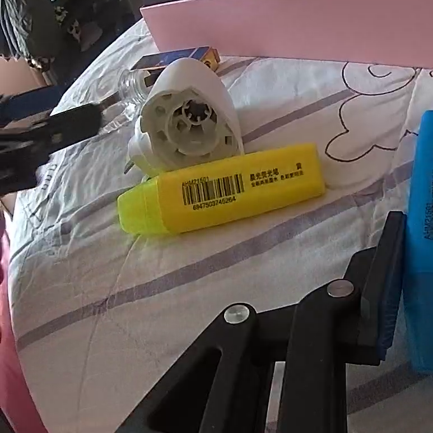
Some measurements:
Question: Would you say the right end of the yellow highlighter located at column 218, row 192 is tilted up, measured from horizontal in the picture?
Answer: yes

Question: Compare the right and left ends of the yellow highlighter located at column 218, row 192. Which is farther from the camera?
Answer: left

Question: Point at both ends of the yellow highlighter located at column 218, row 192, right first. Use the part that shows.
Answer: column 321, row 164 and column 119, row 221

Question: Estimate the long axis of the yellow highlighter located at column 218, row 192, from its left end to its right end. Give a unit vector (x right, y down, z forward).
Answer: (0.89, -0.25, -0.39)

